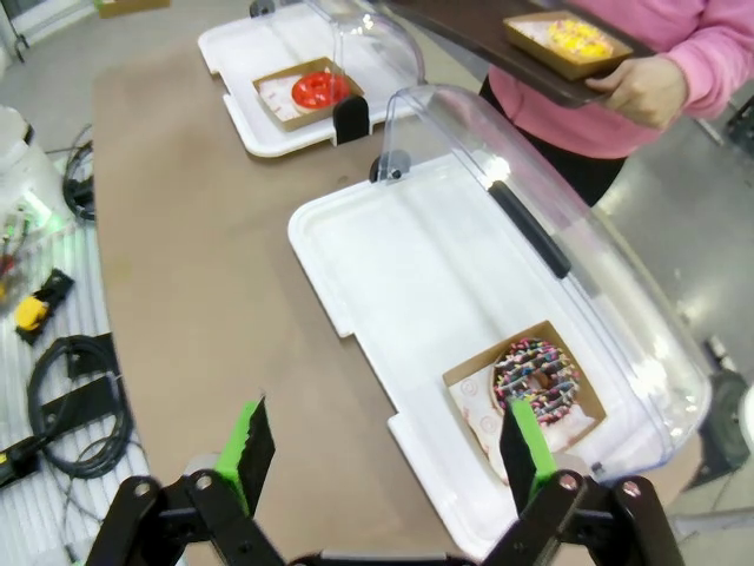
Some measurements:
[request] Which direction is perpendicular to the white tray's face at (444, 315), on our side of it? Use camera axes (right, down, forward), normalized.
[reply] [0.05, -0.49, -0.87]
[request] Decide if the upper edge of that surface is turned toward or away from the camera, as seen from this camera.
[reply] away
